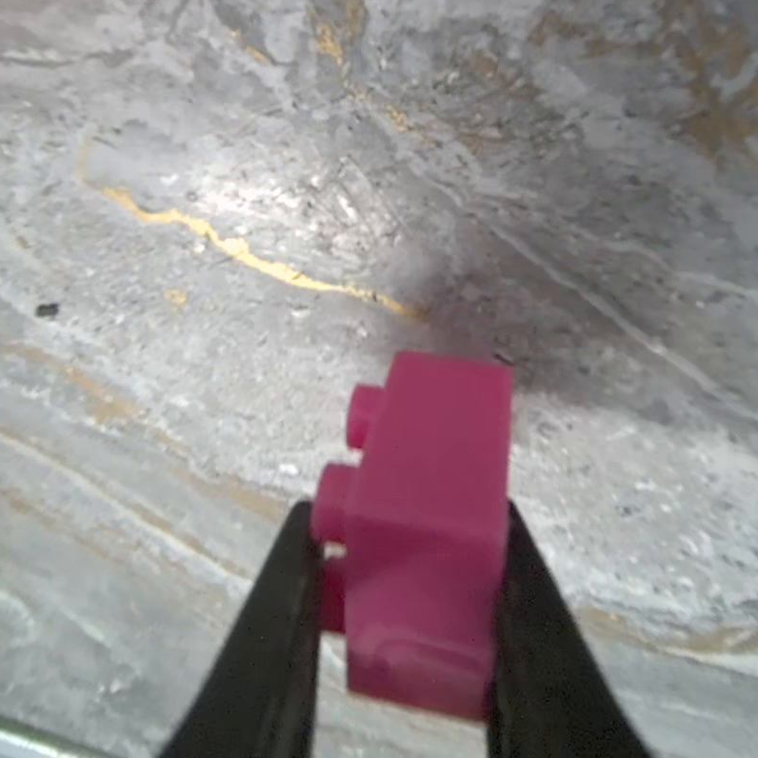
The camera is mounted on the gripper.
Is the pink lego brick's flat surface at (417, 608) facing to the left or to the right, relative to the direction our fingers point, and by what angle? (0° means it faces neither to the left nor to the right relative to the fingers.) 9° to the left
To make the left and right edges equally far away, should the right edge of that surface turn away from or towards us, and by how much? Turn it 11° away from us
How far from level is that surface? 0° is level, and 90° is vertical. 9°
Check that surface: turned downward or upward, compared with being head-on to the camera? Downward
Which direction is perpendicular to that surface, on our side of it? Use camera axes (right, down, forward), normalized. [-0.19, 0.45, -0.87]
